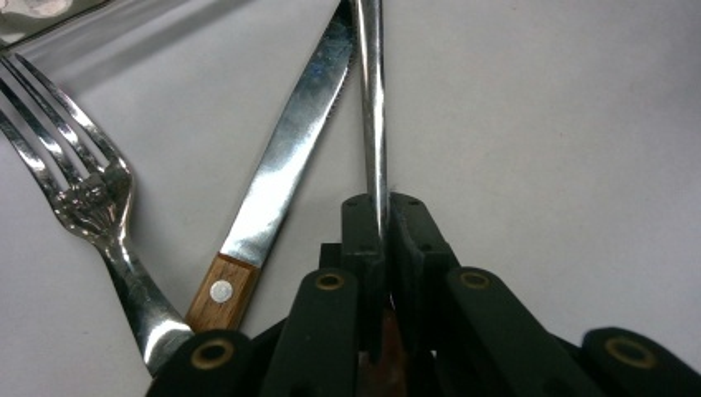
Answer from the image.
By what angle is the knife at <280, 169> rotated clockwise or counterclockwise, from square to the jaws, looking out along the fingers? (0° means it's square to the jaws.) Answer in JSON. {"direction": "clockwise", "degrees": 24}
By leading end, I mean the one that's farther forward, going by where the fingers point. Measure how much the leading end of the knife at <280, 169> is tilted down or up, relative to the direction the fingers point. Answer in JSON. {"direction": "up", "degrees": 50}
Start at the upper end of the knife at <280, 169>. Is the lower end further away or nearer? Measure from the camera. Nearer.
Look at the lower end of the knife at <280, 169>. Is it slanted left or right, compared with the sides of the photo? Left.
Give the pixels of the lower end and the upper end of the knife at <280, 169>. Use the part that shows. <205, 334> and <355, 6>
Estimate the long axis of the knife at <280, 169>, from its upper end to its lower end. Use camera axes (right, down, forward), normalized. (-0.32, 0.88, -0.36)
